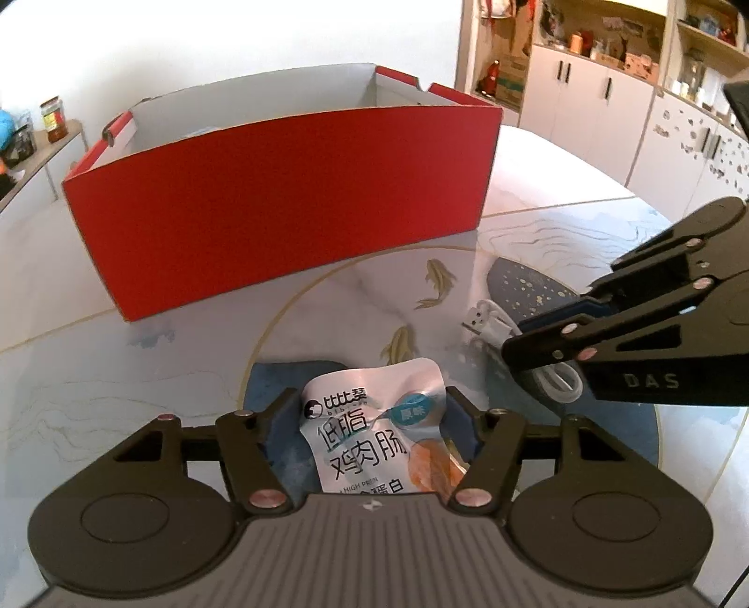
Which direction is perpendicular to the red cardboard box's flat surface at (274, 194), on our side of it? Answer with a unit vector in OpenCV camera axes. [0.39, 0.70, -0.60]
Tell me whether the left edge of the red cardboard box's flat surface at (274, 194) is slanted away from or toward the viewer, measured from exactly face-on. Toward the viewer.
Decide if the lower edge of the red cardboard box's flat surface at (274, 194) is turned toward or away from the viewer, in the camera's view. Away from the viewer.
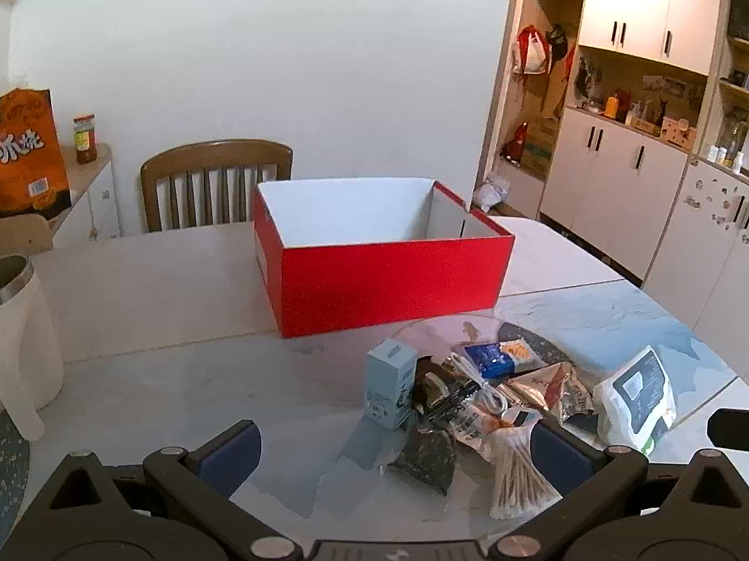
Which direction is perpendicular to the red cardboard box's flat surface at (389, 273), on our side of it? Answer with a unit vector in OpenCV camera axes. [0.35, 0.54, -0.76]
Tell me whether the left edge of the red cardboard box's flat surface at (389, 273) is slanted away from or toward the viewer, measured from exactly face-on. Toward the viewer.
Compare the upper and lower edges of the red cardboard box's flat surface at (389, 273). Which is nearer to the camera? The upper edge.
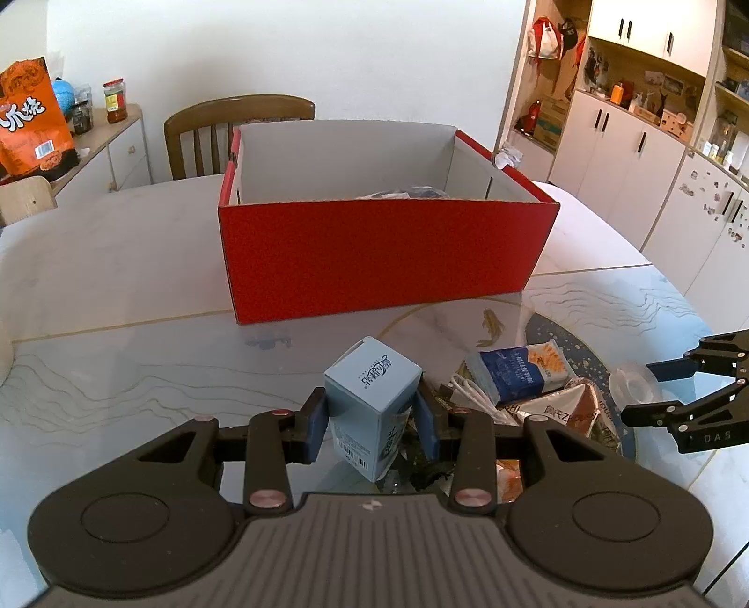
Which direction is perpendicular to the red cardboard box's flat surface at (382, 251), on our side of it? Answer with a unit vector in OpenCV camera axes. [0.27, 0.71, -0.65]
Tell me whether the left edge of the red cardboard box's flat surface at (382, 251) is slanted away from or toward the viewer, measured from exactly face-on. Toward the viewer.
